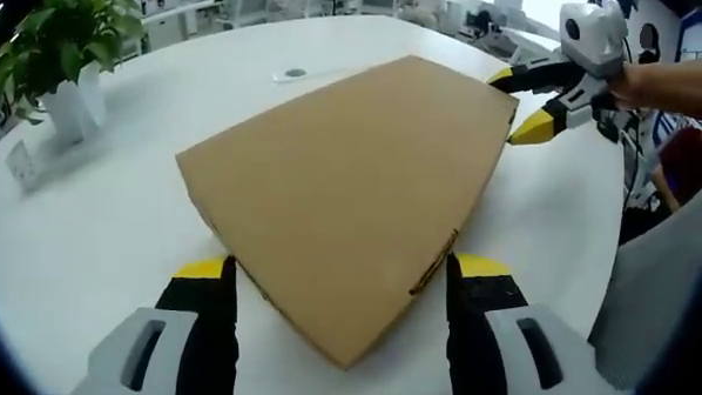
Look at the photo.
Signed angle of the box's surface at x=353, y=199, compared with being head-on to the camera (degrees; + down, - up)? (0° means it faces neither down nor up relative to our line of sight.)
-38
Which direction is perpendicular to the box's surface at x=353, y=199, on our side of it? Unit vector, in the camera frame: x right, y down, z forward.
[0.07, -0.63, -0.78]
